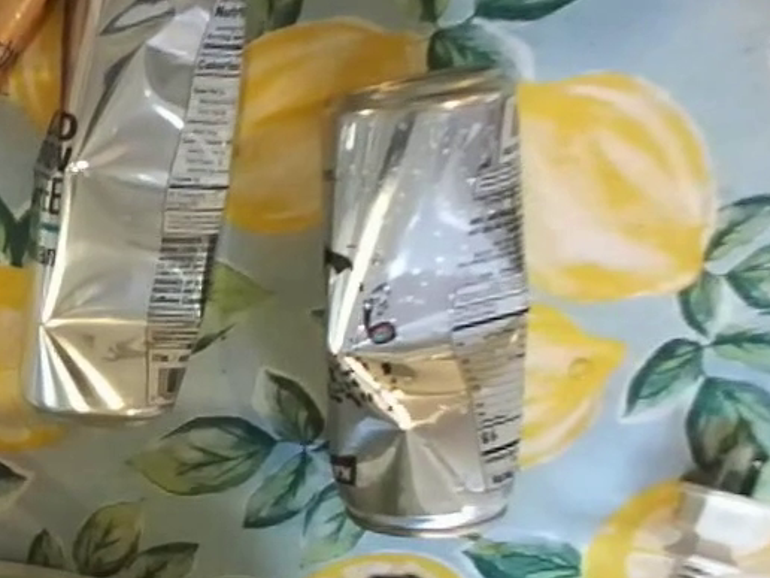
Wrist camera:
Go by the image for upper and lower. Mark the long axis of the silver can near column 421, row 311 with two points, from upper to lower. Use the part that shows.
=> column 429, row 74 and column 415, row 535
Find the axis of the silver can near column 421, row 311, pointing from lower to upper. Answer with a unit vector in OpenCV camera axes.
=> (-0.02, -0.98, -0.20)
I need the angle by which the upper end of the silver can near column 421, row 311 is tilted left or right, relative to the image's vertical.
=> 2° right.
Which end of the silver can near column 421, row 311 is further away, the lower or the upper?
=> The lower end.
